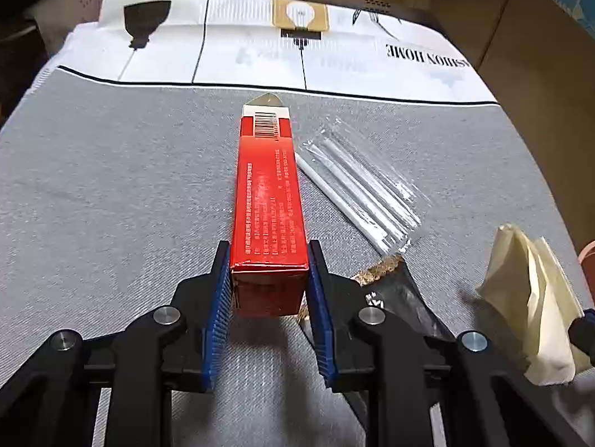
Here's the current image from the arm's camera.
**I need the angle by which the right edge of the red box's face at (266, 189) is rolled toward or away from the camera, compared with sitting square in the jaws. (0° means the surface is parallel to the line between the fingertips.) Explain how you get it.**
Normal (right, down, forward): x=0.08, y=-0.66, z=-0.75
Line between the fingertips: x=1.00, y=0.00, z=0.09
Result: away by 1°

